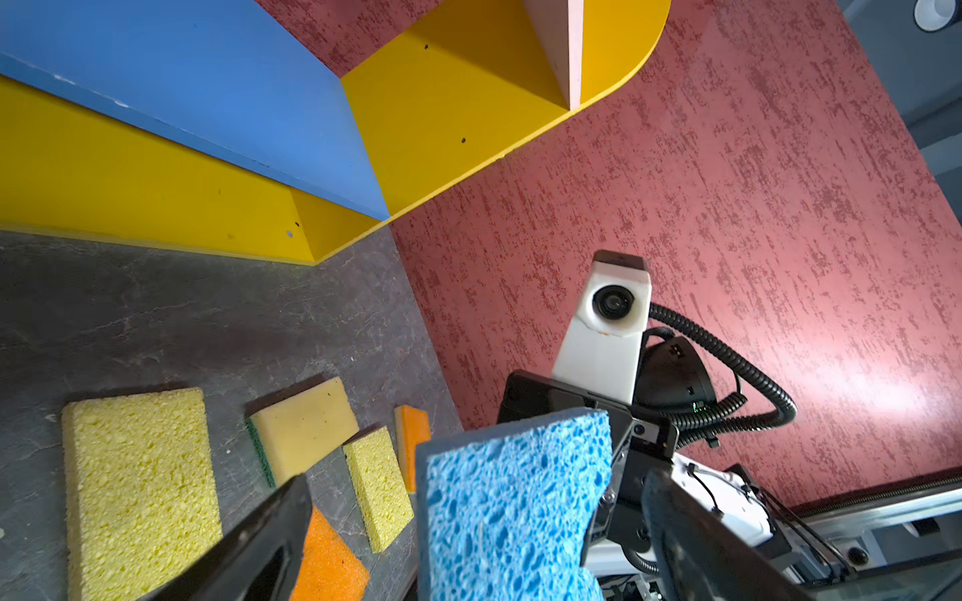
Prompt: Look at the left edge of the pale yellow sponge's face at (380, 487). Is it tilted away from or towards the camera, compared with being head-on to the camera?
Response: Towards

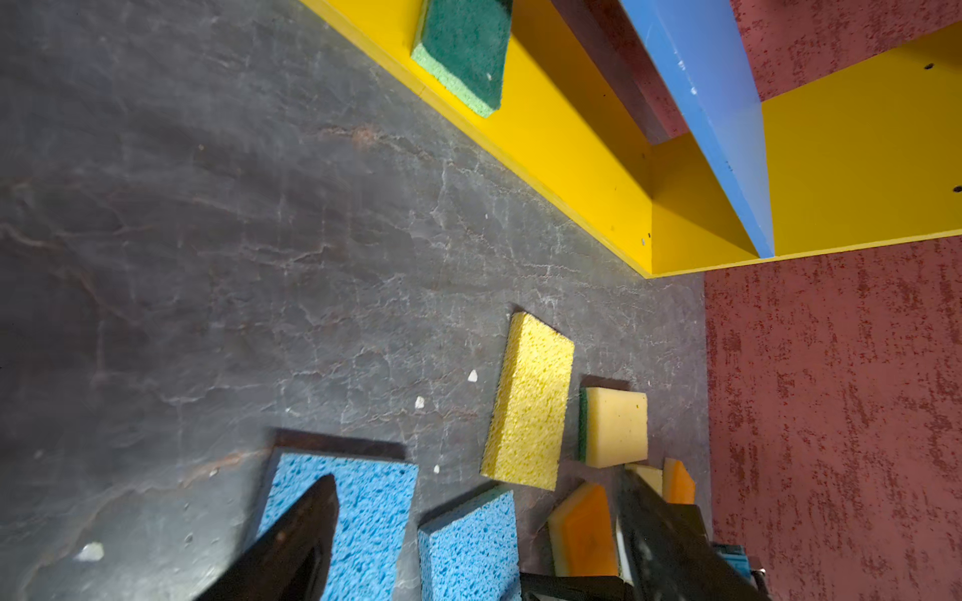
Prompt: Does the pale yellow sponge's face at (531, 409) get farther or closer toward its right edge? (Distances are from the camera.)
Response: Farther

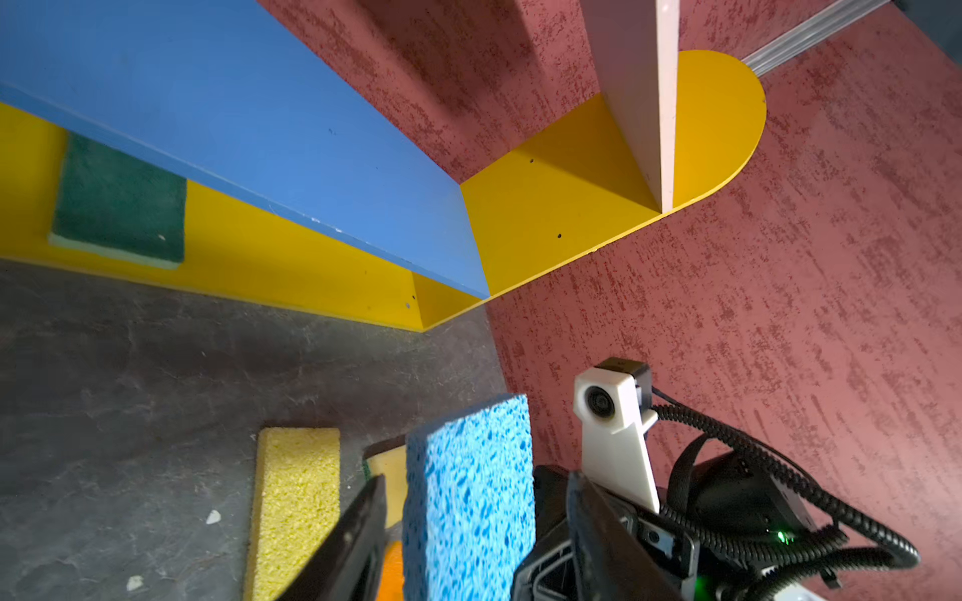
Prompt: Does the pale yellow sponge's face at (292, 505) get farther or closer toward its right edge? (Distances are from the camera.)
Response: Farther

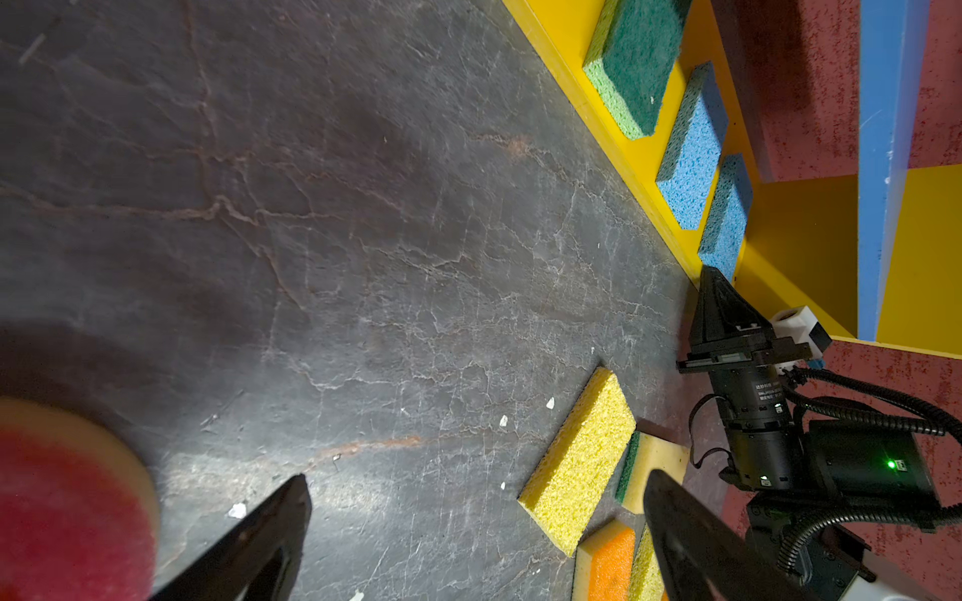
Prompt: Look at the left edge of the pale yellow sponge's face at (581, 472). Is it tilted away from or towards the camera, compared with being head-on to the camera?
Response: Towards

